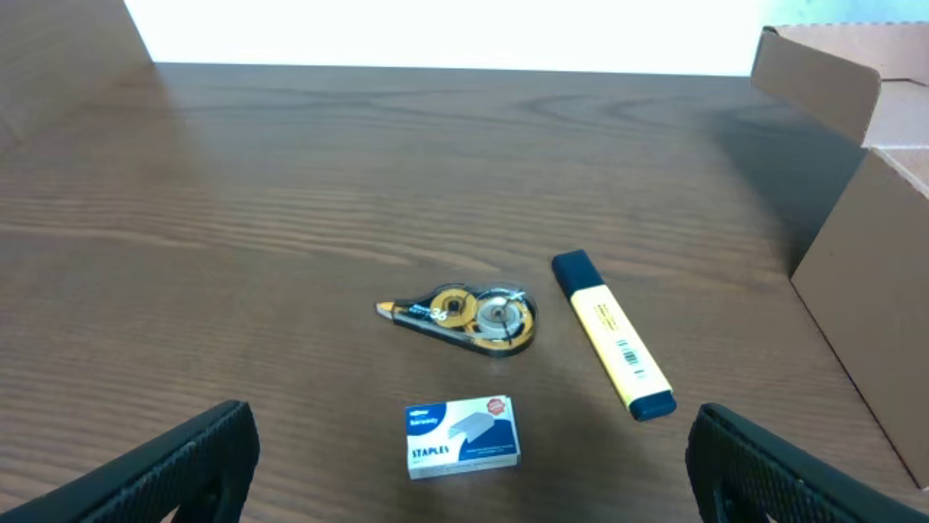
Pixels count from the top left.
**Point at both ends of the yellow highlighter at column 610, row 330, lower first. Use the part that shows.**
column 659, row 417 and column 565, row 251

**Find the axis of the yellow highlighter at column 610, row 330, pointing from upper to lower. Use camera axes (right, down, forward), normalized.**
x=0.23, y=0.68, z=-0.70

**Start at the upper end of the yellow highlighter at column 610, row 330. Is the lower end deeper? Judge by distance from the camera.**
nope

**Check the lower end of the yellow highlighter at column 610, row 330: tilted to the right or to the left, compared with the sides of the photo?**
right

